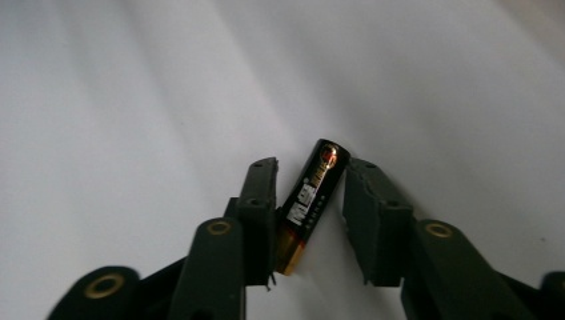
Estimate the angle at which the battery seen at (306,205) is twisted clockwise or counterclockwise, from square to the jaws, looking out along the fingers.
27° CW.
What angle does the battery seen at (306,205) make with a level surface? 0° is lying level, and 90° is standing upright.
2°.
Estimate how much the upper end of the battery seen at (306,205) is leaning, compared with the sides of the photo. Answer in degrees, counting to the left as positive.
-24
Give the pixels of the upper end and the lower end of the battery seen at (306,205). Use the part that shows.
(334,142) and (276,270)
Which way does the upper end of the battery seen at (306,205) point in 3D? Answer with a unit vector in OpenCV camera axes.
x=0.42, y=-0.90, z=0.12
